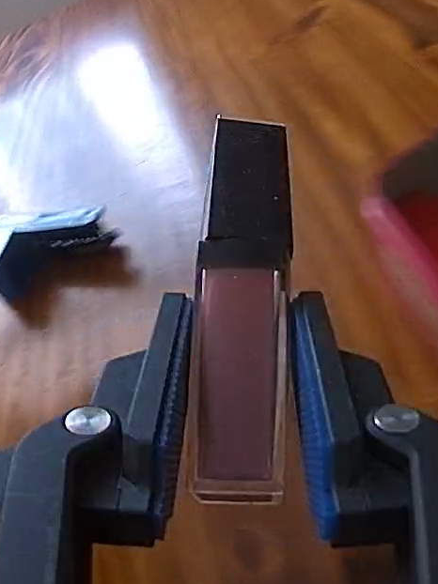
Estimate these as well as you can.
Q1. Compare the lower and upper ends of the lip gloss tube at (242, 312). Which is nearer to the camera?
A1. Lower

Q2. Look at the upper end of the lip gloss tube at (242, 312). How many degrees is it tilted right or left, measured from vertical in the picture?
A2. 4° right

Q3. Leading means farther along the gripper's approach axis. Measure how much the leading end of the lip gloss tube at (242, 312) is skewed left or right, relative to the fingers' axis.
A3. 4° right

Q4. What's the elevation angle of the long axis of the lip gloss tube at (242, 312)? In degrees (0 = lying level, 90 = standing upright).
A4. 12°

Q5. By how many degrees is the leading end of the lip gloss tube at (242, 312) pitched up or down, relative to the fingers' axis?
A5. 35° up

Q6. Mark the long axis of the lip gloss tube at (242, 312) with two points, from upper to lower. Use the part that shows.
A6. (254, 119) and (229, 502)

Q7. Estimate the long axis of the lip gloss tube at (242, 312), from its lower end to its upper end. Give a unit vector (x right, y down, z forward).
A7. x=0.08, y=-0.88, z=0.46

